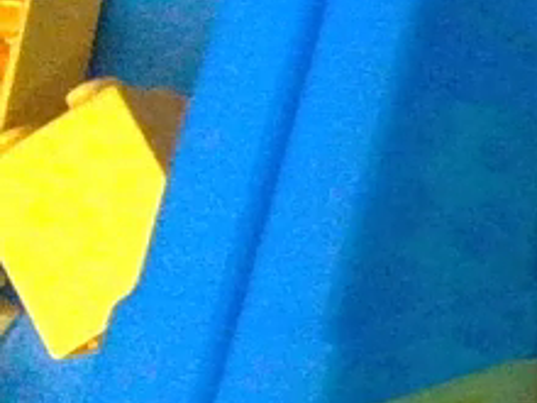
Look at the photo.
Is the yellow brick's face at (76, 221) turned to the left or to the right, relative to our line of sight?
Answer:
To the left
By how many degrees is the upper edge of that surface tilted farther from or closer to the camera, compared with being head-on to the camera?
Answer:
0 degrees
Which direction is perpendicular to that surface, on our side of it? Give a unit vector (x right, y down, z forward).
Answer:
x=-0.47, y=-0.01, z=-0.88
